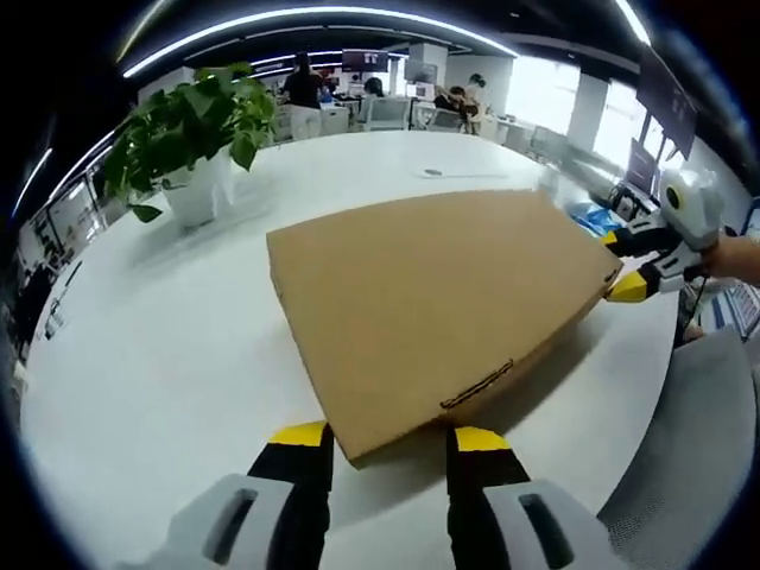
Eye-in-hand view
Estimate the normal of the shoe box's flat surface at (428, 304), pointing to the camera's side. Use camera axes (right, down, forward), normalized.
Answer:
[0.03, -0.68, -0.73]
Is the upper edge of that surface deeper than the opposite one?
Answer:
yes
